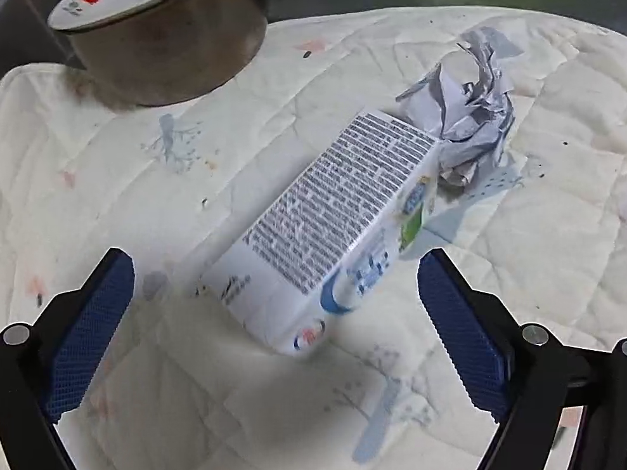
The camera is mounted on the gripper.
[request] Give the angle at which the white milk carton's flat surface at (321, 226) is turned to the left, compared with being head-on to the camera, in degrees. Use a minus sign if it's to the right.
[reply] 13
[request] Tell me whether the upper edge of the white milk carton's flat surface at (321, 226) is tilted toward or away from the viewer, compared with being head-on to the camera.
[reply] away
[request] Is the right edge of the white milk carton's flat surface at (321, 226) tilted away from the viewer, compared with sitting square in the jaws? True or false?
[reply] false
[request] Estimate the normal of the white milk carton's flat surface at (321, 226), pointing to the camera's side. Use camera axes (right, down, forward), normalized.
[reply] (-0.22, -0.39, -0.90)
